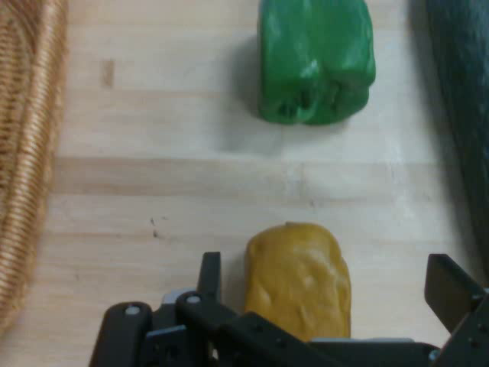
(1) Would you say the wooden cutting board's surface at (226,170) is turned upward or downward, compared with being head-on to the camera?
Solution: Up.
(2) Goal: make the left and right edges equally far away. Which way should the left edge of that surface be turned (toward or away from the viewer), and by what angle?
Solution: Turn it 3° toward the viewer.
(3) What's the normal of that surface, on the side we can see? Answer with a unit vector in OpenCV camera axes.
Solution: (-0.02, -0.29, -0.96)
